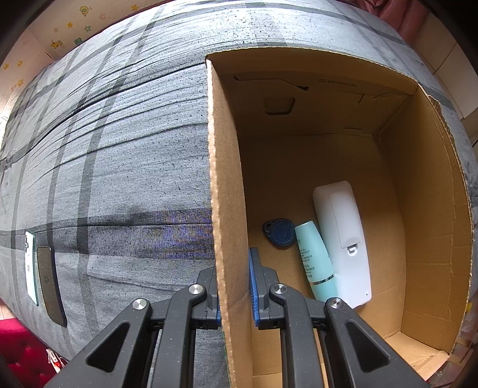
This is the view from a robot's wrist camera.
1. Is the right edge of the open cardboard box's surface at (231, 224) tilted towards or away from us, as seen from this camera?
Away from us
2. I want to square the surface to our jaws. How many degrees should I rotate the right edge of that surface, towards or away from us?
Turn it 70 degrees towards us
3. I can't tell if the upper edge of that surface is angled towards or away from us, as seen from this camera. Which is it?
Away from us
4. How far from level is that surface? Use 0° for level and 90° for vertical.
76 degrees
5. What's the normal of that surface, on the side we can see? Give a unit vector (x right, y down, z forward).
(0.95, -0.16, -0.28)
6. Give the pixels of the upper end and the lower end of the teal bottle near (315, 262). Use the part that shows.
(302, 223) and (326, 300)
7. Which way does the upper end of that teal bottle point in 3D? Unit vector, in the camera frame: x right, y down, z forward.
(-0.29, -0.89, 0.36)
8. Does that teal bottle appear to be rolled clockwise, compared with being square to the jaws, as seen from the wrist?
No
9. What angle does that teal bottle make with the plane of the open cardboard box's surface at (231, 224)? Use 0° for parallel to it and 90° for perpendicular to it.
13 degrees
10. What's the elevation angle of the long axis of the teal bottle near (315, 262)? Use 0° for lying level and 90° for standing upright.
6 degrees
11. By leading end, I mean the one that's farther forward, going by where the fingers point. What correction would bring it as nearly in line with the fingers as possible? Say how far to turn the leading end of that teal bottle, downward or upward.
Turn it 56 degrees downward
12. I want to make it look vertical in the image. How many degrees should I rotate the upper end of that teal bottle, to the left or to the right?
Turn it 17 degrees to the right
